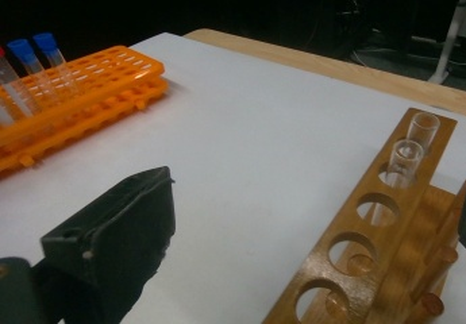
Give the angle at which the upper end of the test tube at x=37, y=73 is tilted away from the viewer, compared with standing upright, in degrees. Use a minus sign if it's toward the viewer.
-11

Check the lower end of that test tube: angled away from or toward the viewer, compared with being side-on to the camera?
Away from the viewer

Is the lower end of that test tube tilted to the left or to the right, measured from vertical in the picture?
To the right

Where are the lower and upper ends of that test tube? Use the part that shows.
x=56, y=103 and x=16, y=39

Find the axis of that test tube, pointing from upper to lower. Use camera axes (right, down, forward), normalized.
(0.03, 0.64, 0.77)

